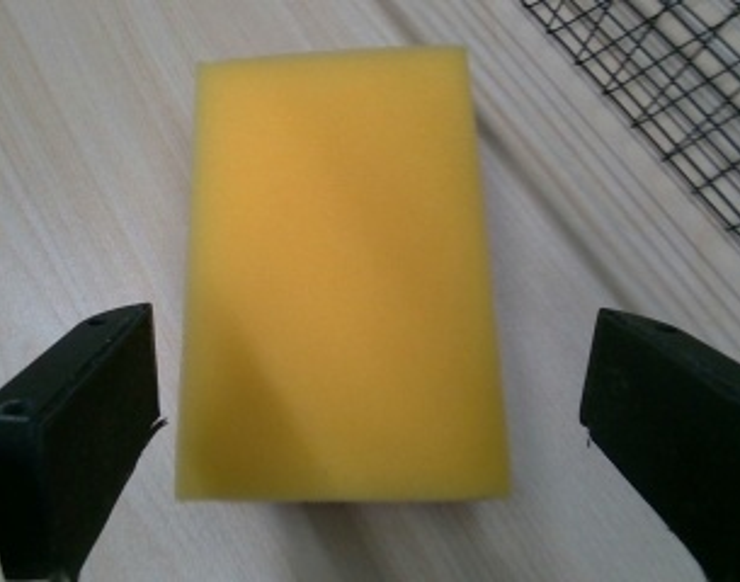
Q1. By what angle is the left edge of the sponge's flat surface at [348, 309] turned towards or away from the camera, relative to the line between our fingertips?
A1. 5 degrees away from the camera

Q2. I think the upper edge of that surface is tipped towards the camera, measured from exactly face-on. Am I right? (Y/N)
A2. N

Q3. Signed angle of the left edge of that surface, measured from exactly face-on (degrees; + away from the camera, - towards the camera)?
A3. 2

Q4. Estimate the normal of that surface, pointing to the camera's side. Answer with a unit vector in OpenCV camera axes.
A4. x=0.01, y=-0.24, z=-0.97

